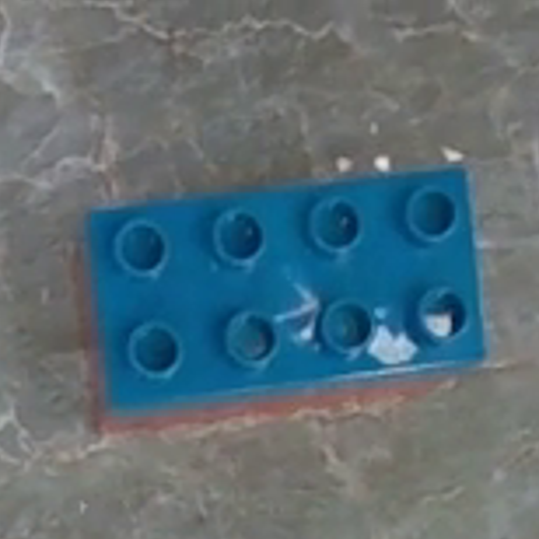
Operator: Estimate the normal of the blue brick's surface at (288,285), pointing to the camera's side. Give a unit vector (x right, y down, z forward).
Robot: x=0.16, y=-0.20, z=-0.97
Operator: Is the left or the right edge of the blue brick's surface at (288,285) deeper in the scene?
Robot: right
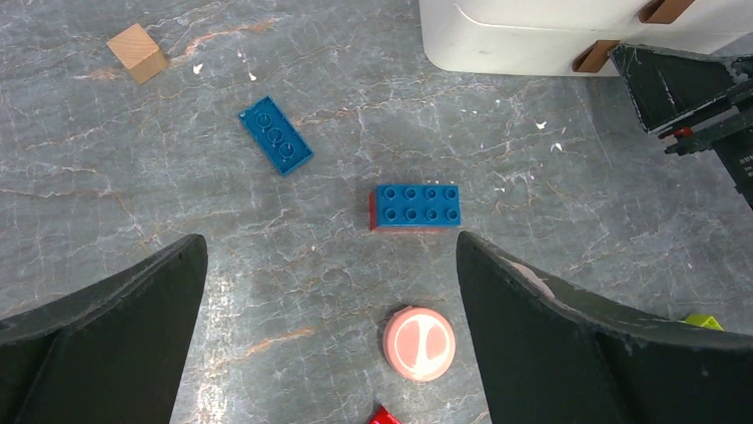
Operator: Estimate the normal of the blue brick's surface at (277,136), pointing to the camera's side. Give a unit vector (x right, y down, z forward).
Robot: x=0.23, y=-0.07, z=-0.97
